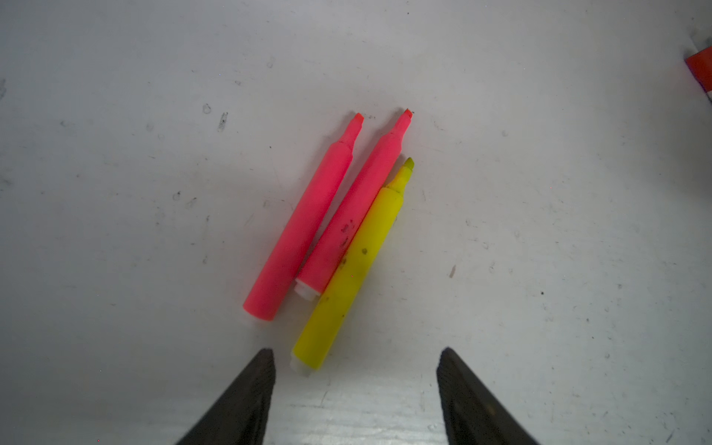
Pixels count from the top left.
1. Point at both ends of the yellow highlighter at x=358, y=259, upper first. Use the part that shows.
x=411, y=158 and x=298, y=372
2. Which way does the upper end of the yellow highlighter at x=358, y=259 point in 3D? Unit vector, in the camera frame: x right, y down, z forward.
[0.49, -0.83, 0.26]
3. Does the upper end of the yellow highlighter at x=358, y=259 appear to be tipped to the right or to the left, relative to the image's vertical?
right
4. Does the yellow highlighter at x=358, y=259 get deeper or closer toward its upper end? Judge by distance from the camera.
deeper
